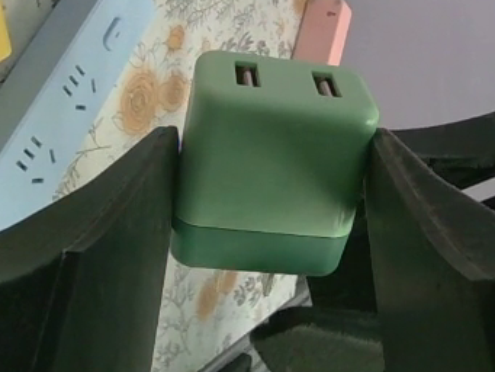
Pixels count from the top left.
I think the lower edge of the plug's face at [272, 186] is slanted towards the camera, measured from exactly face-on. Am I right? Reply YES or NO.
NO
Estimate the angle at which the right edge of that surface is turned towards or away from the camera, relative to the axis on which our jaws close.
7° away
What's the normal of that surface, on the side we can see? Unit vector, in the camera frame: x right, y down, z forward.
x=0.07, y=0.55, z=-0.83
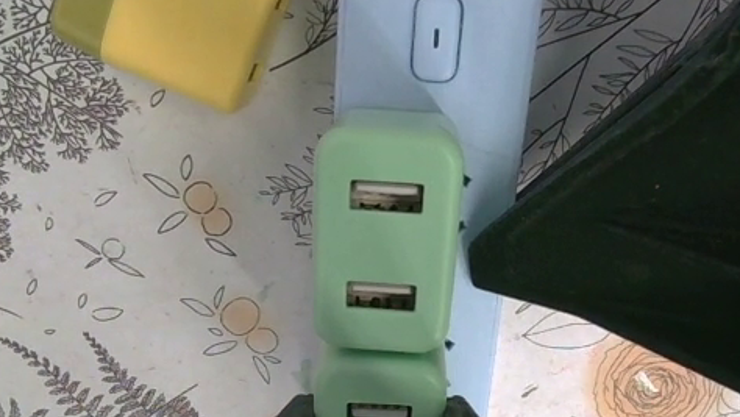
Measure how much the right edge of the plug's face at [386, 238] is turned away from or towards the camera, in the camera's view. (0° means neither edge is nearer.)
2° towards
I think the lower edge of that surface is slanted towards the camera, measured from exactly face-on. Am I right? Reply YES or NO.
NO
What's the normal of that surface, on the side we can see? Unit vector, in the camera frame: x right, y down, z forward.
x=-0.06, y=0.21, z=-0.98
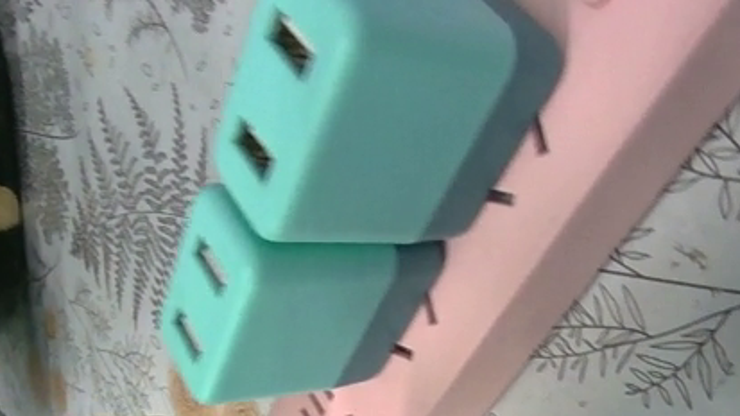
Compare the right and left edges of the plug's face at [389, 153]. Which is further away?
right
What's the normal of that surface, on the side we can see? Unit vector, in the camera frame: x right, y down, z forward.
x=0.47, y=0.61, z=-0.64
